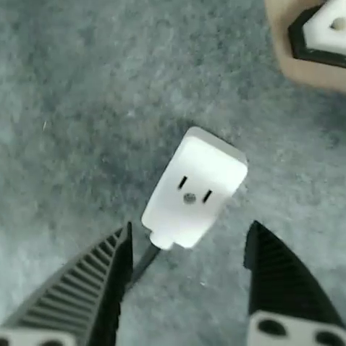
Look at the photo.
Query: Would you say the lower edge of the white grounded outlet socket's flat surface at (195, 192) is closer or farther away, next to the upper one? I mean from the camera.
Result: farther away
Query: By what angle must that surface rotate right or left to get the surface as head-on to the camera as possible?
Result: turn it right by 6 degrees
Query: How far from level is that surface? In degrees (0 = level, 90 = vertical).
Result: 3 degrees
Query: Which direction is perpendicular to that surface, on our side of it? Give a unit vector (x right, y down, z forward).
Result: [-0.16, 0.33, -0.93]
